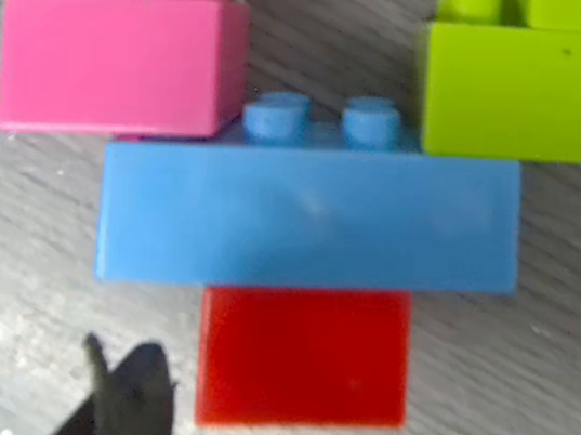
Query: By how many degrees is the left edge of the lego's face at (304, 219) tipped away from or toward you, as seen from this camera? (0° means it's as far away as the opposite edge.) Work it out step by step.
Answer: Normal (right, down, forward): x=-0.11, y=0.24, z=-0.96
Result: Away by 6°.
